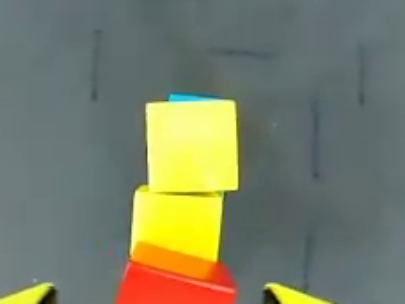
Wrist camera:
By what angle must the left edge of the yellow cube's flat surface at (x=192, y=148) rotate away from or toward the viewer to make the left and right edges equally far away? Turn it away from the viewer by 1°.
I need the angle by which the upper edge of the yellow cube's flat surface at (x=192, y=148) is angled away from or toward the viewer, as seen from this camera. Toward the viewer by 2°.
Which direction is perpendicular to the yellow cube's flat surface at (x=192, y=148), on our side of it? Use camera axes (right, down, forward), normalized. x=0.05, y=0.04, z=-1.00
